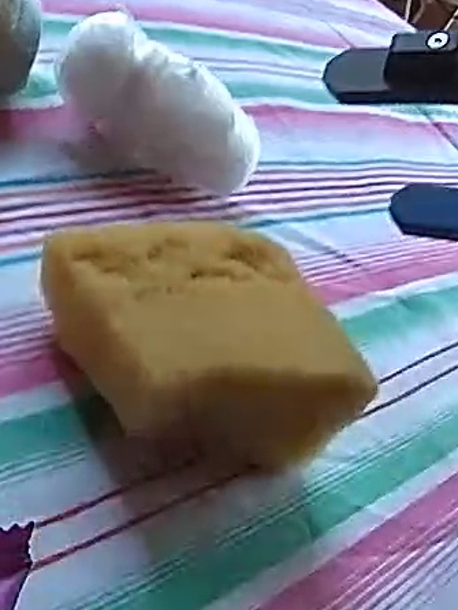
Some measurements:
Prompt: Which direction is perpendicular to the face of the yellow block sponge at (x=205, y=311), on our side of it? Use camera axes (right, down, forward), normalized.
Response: (0.31, -0.76, -0.57)

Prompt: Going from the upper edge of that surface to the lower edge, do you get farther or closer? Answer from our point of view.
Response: closer

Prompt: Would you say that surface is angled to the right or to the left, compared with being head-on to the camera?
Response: to the right

